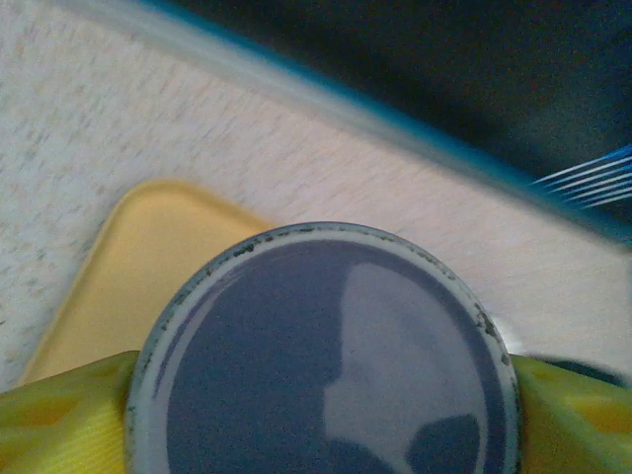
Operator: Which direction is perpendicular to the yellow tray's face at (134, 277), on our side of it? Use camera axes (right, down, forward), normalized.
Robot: (0.50, -0.17, -0.85)
